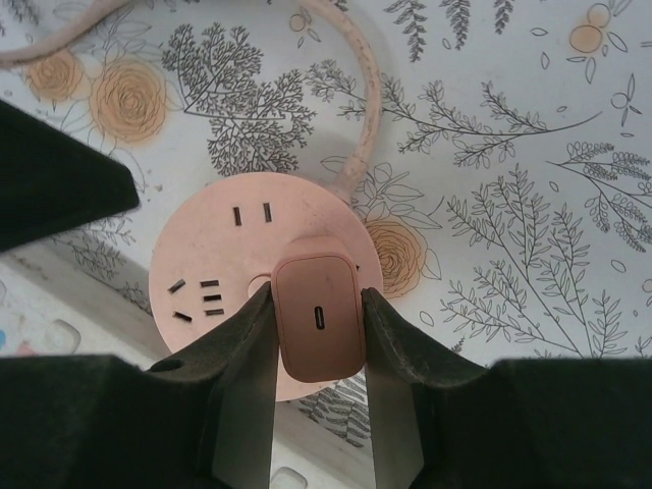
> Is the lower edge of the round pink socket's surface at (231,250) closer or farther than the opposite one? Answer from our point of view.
farther
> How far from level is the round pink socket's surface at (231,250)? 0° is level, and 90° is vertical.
7 degrees
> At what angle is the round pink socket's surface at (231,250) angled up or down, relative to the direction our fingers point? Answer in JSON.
{"direction": "up", "degrees": 40}
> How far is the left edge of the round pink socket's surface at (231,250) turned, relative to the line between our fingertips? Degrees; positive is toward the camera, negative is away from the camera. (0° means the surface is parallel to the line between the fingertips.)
0
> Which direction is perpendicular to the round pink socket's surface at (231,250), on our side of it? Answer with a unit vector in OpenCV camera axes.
[-0.01, 0.18, -0.98]
